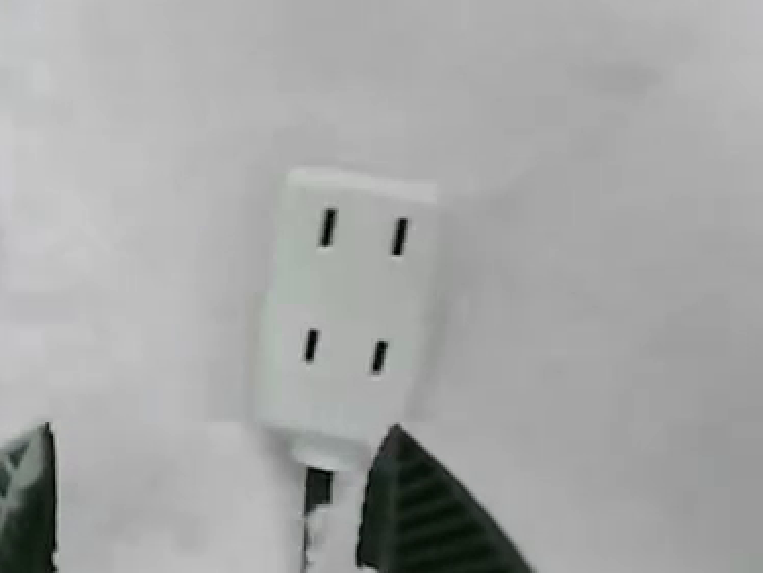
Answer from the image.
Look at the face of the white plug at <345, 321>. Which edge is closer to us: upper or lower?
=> Upper
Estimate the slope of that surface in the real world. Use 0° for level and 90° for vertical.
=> 0 deg
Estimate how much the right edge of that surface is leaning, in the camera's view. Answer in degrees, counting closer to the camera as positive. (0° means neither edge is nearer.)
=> -3
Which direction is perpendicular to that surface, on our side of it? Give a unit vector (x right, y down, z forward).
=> x=0.08, y=0.17, z=-0.98
